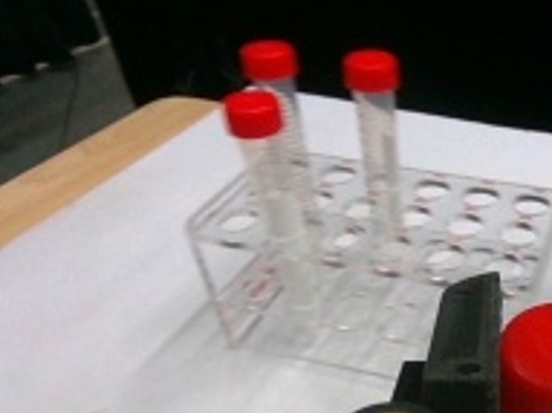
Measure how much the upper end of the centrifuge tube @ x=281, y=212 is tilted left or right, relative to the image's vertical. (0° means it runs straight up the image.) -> 16 degrees left
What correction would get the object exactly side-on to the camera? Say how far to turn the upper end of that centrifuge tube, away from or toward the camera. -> turn it 33 degrees away from the camera
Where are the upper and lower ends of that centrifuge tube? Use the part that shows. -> x=246, y=91 and x=314, y=323
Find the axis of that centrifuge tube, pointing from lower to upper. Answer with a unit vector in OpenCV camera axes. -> [-0.22, -0.83, -0.51]
